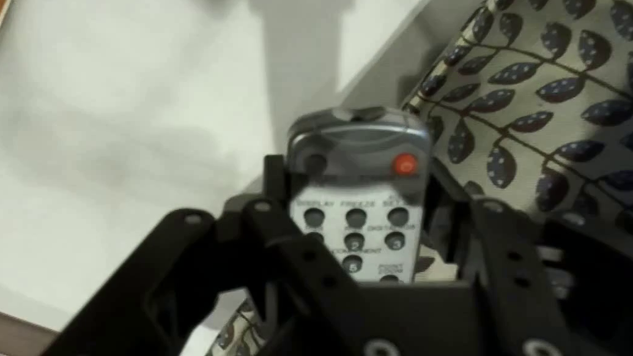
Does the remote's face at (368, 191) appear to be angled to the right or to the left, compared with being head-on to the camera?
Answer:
to the right
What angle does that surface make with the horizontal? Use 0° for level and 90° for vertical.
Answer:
5°
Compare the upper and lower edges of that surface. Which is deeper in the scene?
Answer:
the lower edge
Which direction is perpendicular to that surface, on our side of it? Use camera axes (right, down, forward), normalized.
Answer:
[0.09, 0.43, -0.90]
